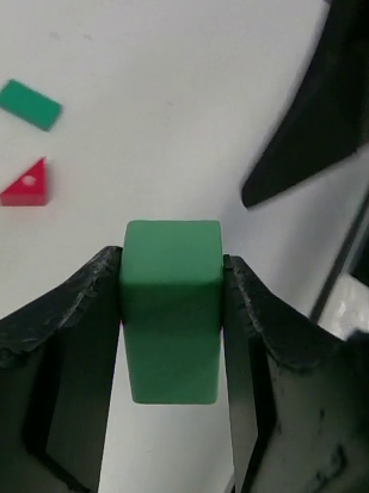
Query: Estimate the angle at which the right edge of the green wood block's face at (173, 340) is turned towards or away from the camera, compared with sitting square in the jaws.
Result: Away from the camera by 1 degree.
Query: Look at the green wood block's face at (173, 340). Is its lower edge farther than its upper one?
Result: Yes.
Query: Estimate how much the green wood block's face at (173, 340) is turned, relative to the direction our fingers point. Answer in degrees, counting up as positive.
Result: 17
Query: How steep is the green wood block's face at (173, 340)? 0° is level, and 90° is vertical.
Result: 54 degrees.
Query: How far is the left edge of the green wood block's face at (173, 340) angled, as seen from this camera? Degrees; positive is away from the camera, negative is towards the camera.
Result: 2
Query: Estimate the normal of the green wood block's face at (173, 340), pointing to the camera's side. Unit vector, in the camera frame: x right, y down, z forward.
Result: x=0.00, y=0.61, z=-0.79
